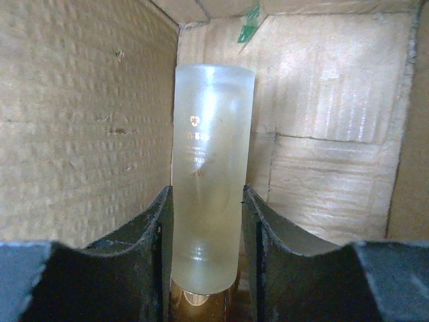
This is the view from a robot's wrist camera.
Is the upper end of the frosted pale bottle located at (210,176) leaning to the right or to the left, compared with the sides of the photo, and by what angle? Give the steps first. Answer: Ends: upper (217,64); lower (202,294)
Result: right by 4 deg
